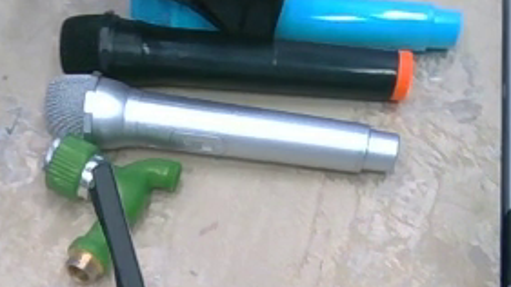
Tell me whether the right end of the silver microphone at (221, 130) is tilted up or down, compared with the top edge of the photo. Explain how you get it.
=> Ends: right (396, 157); left (45, 104)
Result: Down.
